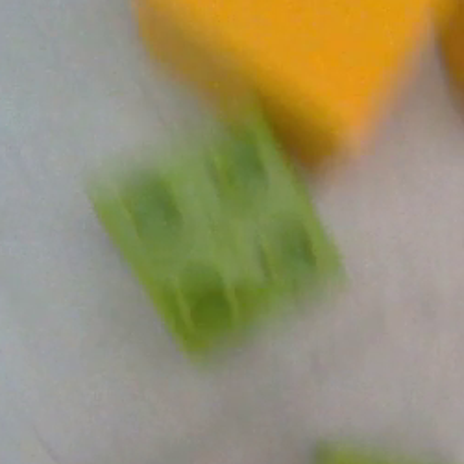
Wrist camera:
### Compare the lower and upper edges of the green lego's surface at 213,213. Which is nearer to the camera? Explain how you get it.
Normal (right, down, forward): [0.03, -0.13, -0.99]
Result: the lower edge

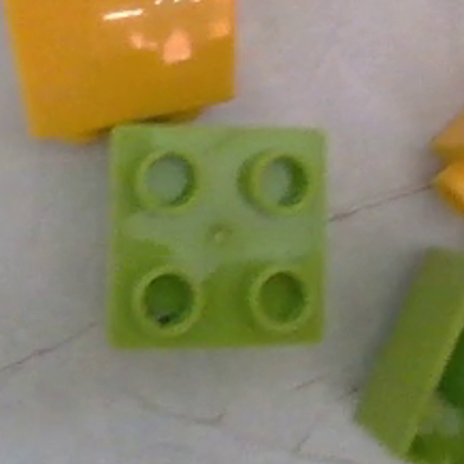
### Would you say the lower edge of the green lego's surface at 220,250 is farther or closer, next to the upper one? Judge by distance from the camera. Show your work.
Normal (right, down, forward): [0.18, 0.18, -0.97]
Result: farther

